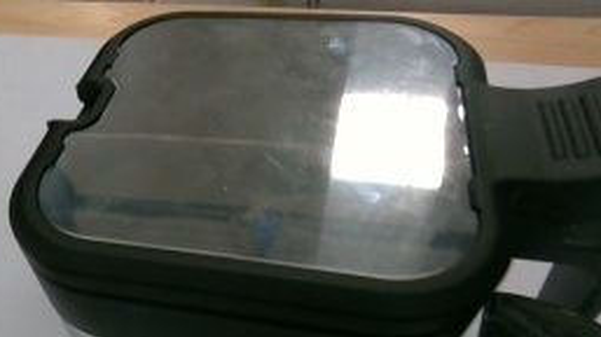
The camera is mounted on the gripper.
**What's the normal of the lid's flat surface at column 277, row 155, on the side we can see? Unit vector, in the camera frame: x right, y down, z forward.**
[0.09, -0.75, -0.66]

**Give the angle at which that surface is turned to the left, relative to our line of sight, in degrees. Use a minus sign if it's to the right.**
-5

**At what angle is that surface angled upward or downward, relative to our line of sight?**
upward by 50 degrees

